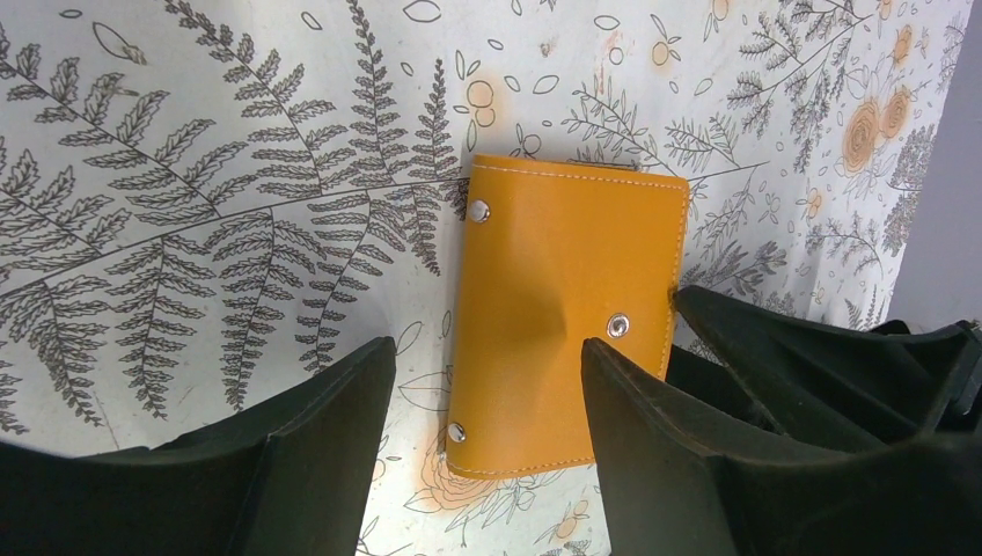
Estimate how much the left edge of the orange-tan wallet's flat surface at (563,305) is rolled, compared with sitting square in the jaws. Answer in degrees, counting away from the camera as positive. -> -25
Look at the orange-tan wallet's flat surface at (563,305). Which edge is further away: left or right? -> the right edge
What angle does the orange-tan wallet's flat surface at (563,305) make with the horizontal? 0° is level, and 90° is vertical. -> 9 degrees
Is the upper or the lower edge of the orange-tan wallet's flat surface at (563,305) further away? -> the lower edge
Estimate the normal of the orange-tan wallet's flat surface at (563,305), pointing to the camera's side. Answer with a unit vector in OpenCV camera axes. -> x=0.41, y=0.23, z=-0.88
